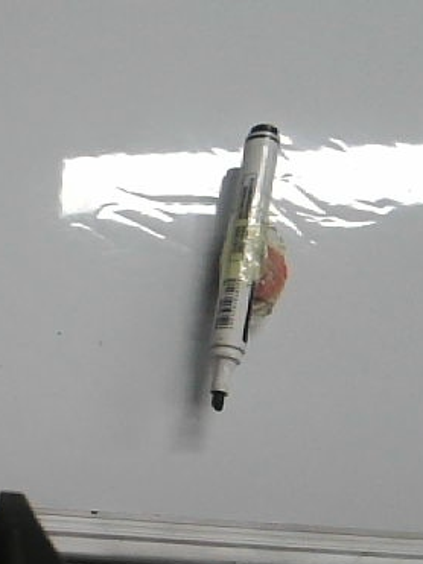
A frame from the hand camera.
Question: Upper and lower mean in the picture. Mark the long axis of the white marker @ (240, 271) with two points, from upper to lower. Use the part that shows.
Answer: (265, 125) and (217, 410)

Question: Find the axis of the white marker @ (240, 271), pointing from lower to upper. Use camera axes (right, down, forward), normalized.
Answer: x=0.14, y=-0.89, z=0.43

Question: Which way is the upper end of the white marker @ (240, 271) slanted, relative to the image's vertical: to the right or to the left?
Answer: To the right.

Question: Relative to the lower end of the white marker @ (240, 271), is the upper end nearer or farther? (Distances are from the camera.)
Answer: Farther.

